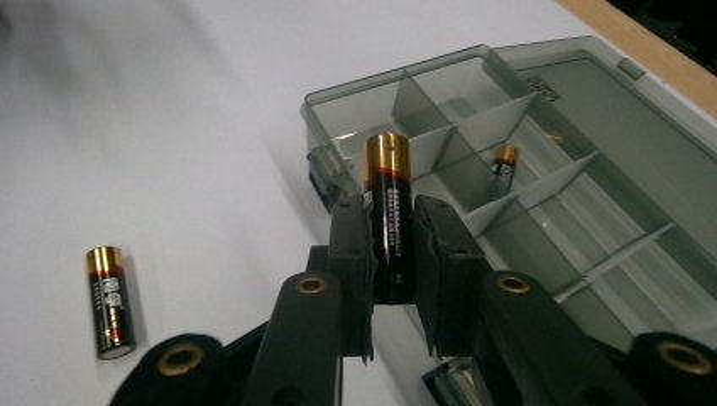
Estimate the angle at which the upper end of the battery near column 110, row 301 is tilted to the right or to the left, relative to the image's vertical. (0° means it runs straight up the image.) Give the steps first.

Ends: upper column 101, row 247; lower column 119, row 356
Result: Left by 9 degrees.

